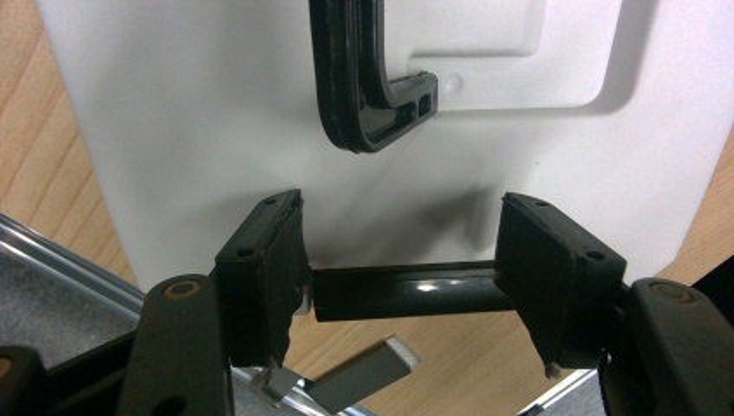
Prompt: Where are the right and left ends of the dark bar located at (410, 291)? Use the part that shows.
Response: (510, 285) and (314, 297)

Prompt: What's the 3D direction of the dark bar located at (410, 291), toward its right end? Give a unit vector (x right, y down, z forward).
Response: (1.00, -0.05, 0.03)

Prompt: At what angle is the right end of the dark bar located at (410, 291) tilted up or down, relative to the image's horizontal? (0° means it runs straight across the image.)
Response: 3° up

